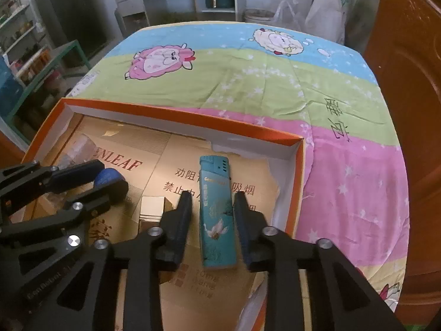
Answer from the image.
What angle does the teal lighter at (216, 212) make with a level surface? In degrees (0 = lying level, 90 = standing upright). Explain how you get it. Ends: lower (218, 268); upper (214, 155)
Axis, upper to lower (right, down, forward): (0.05, 0.88, -0.48)
Up: (-0.06, -0.44, -0.90)
Result: 2 degrees
